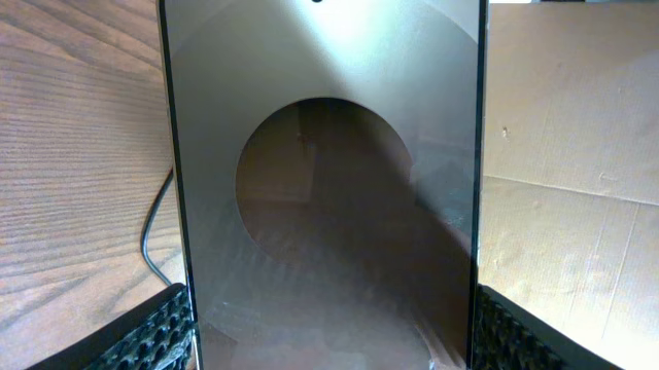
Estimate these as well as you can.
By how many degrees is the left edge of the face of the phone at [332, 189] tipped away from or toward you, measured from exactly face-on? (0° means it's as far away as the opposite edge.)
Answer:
3° away
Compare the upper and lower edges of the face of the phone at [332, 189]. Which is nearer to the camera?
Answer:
upper
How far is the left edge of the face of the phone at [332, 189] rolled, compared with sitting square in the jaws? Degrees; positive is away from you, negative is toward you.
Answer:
3
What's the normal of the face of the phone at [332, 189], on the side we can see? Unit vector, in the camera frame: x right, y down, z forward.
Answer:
x=-0.06, y=0.18, z=-0.98
